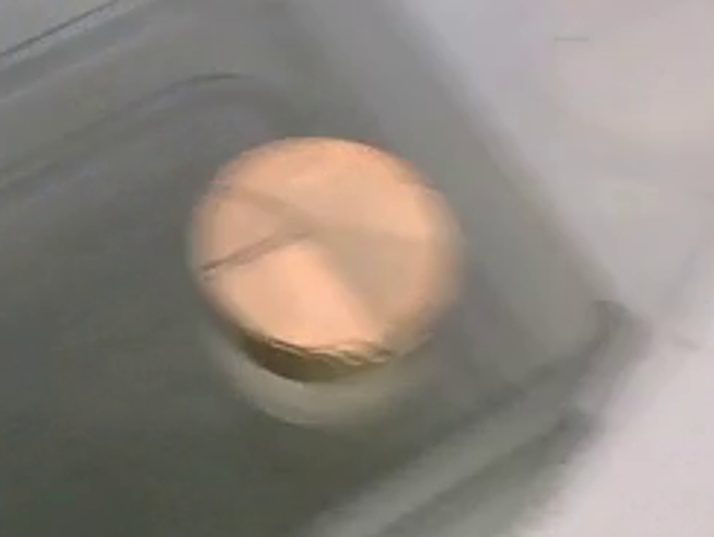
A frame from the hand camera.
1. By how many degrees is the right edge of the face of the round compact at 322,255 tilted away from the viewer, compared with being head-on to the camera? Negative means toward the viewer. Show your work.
Normal (right, down, forward): [0.02, -0.41, -0.91]
Result: 0
